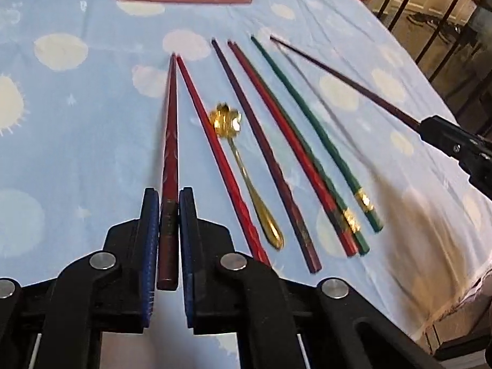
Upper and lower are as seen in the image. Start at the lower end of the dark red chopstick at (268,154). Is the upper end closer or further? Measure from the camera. further
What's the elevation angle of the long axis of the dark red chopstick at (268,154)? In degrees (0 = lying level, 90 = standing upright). 1°
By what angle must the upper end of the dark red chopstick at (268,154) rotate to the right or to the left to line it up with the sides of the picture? turn it right by 24°
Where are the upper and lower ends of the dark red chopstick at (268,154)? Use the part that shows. (212,39) and (316,272)
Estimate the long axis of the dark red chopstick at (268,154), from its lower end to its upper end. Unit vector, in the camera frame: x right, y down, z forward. [-0.34, -0.87, 0.37]
